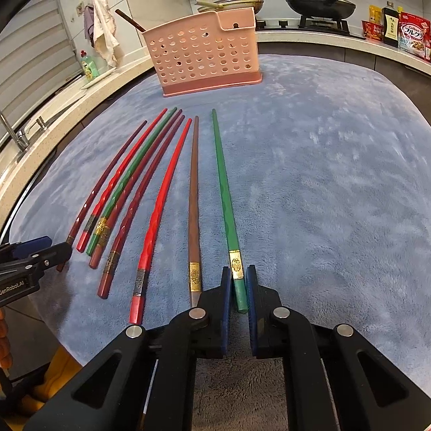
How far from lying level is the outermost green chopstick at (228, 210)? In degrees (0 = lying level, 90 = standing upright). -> 0 degrees.
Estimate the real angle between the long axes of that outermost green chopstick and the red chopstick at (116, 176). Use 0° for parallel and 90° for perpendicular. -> 18 degrees.
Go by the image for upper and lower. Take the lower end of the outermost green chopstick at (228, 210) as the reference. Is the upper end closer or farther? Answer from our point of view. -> Farther.
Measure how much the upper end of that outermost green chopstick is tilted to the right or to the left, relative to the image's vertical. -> 9 degrees to the left.
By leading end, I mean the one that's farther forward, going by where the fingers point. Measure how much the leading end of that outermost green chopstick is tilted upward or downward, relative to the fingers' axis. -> 42 degrees upward.
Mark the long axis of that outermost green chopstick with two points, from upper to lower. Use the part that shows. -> (213, 108) and (244, 313)
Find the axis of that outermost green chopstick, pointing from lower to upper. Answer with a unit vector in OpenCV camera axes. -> (-0.09, -0.81, 0.59)
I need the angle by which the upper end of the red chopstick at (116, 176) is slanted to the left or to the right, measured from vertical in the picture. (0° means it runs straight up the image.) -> 32 degrees to the right.
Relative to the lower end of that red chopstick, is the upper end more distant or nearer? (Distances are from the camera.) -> More distant.
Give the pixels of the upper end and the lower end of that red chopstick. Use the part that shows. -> (166, 108) and (78, 251)
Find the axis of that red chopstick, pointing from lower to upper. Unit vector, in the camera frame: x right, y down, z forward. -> (0.22, -0.83, 0.51)
